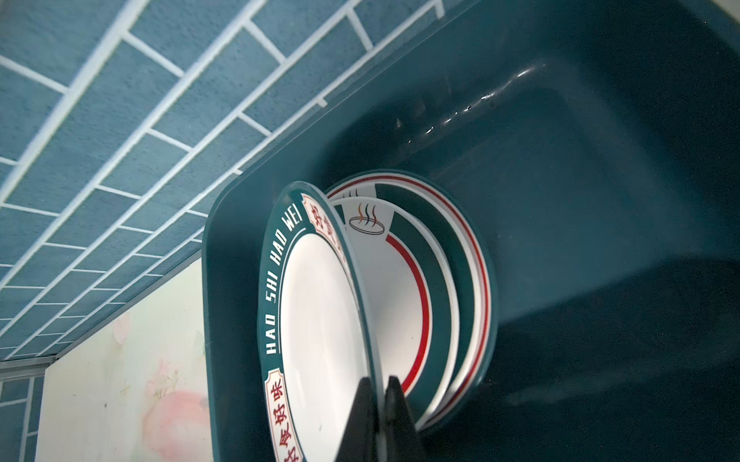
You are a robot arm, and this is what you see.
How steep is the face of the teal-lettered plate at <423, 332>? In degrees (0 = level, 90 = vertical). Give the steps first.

Normal (right, down, forward): x=-0.56, y=-0.24, z=-0.79
Up: x=-0.47, y=-0.22, z=-0.86
Result: 7°

